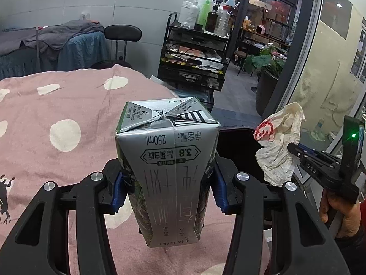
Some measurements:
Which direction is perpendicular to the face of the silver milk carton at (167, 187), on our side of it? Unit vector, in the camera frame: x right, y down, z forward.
(0.18, 0.46, -0.87)

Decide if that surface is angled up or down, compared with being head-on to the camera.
down

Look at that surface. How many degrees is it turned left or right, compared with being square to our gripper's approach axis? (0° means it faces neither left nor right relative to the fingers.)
right by 6 degrees

